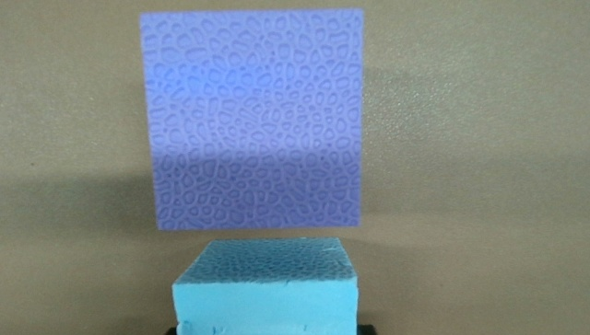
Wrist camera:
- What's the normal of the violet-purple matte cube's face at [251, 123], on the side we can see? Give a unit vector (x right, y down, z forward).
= x=0.01, y=0.02, z=-1.00
